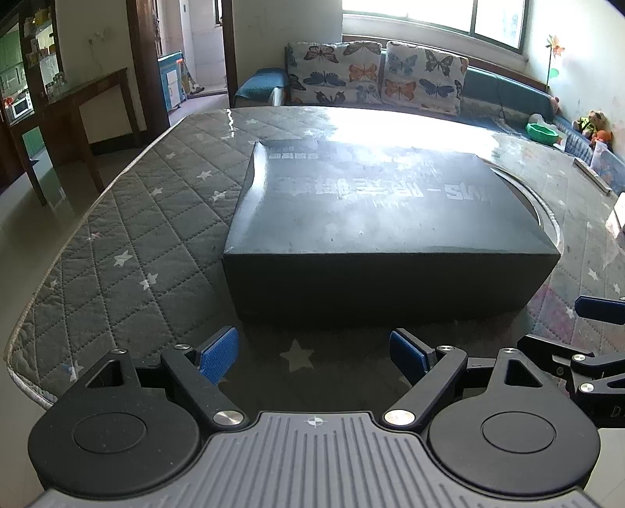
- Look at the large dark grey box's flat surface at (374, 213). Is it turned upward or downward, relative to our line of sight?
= Upward
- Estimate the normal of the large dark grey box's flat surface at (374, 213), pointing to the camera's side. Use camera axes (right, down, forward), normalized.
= (0.03, -0.73, -0.68)
